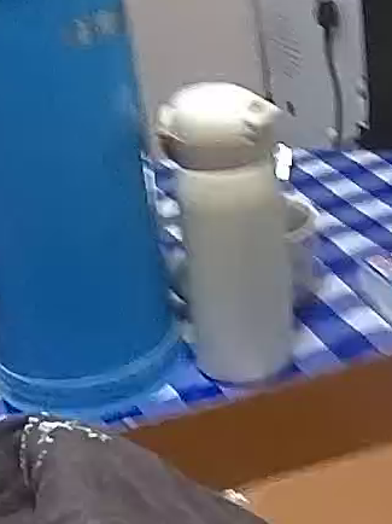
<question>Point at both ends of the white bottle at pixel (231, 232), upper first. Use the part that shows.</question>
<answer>(211, 82) and (247, 382)</answer>
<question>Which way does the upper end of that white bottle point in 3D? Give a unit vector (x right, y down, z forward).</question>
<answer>(-0.12, -0.89, -0.45)</answer>
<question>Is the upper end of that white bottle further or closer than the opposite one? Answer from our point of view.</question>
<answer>closer</answer>
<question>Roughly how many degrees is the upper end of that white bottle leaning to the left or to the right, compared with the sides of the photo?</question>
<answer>7 degrees to the left</answer>
